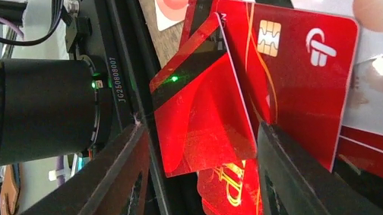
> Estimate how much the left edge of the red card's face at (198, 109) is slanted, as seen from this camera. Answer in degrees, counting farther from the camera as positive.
56
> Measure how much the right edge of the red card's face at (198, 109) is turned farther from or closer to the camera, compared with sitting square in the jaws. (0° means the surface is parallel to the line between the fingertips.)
Closer by 55 degrees.
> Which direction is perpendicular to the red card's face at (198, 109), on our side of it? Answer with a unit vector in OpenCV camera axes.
[-0.84, 0.12, -0.53]
